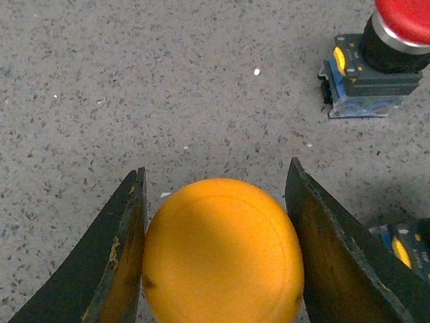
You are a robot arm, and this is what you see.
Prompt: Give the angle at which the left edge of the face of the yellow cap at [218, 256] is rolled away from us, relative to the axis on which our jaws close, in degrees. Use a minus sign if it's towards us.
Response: 7

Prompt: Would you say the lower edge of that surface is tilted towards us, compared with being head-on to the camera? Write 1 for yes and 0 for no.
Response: 1

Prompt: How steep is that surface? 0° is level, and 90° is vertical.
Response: 6 degrees.

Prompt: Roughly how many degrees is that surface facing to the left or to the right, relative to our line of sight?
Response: 0 degrees.

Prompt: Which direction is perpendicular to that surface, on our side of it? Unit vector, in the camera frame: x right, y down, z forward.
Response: x=0.00, y=-0.38, z=-0.92

